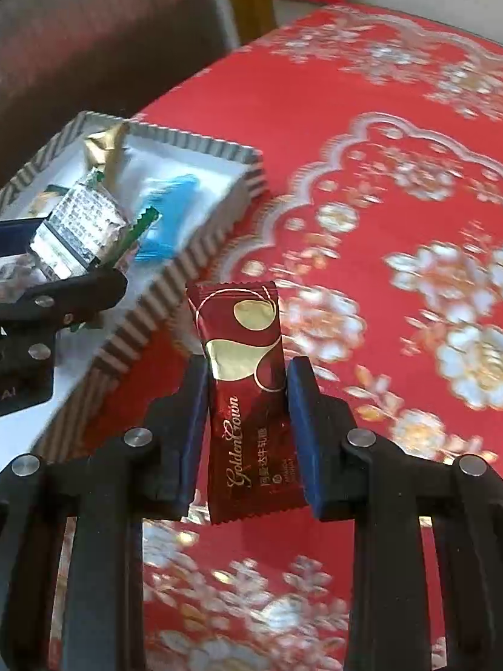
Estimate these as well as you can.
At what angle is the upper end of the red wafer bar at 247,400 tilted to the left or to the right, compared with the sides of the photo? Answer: To the left by 6 deg.
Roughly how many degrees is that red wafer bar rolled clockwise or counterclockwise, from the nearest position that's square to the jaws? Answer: Counterclockwise by 7 deg.
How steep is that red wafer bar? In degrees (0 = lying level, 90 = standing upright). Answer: 8 deg.
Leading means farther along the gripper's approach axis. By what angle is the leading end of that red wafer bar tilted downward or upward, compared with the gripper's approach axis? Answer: Upward by 52 deg.
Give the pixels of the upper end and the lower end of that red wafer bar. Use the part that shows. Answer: 235,281 and 259,519
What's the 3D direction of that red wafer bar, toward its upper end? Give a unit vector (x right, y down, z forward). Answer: (-0.10, -0.96, 0.25)
